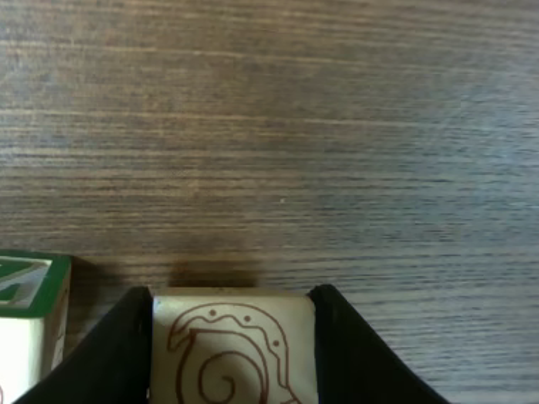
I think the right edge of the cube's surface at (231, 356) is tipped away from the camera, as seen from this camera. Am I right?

Yes.

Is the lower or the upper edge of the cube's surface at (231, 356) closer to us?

Upper.

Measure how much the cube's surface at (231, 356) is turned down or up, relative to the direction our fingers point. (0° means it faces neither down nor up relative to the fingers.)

26 deg up.

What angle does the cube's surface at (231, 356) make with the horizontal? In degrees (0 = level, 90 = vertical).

8 deg.

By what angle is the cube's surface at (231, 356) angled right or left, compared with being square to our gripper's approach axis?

9 deg right.

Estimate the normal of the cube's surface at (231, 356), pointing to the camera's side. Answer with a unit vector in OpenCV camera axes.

[0.21, 0.11, -0.97]

